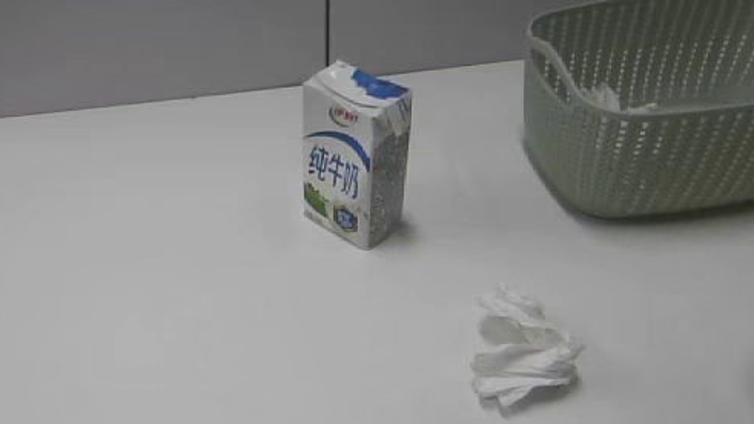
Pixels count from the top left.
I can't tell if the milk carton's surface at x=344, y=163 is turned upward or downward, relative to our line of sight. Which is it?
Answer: Down
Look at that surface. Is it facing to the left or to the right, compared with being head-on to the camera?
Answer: Left
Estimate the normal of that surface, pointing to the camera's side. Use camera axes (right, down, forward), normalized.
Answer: [-0.66, 0.41, -0.62]
